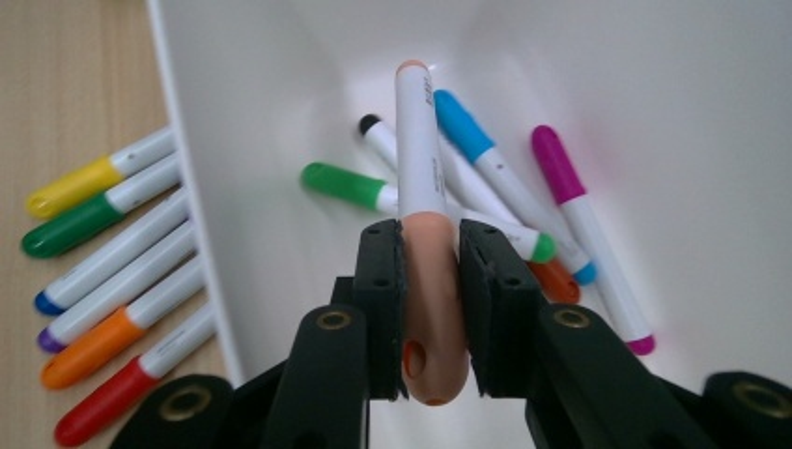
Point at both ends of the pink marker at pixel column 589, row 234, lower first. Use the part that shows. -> column 646, row 354 and column 537, row 127
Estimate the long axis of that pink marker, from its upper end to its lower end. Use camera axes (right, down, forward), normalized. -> [0.38, 0.91, -0.14]
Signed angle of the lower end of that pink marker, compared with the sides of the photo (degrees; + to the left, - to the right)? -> -26
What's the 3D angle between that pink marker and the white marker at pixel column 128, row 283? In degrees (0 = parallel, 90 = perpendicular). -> 72°
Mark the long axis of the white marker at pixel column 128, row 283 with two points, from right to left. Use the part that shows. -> column 198, row 231 and column 41, row 346
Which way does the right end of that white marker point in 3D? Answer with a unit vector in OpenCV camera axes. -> [0.76, -0.62, 0.20]
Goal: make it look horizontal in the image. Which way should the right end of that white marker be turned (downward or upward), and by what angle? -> Turn it 36° downward
